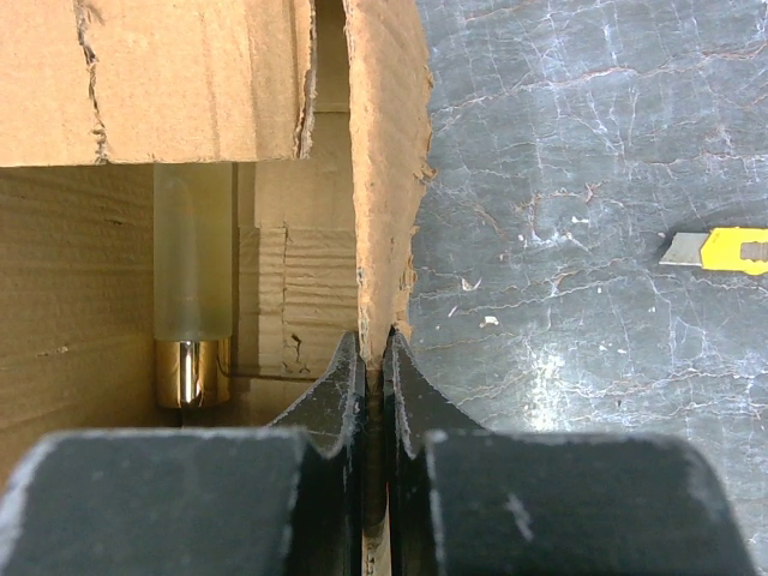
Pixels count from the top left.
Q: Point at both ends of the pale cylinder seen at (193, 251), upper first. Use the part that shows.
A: (192, 160) and (193, 340)
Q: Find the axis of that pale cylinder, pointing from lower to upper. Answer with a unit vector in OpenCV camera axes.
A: [0.03, -1.00, -0.09]
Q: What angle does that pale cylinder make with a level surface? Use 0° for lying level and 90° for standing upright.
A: 4°.
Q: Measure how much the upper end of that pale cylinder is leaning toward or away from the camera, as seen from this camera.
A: Toward by 1°.
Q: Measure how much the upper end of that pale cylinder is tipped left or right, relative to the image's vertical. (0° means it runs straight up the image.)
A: 0°.
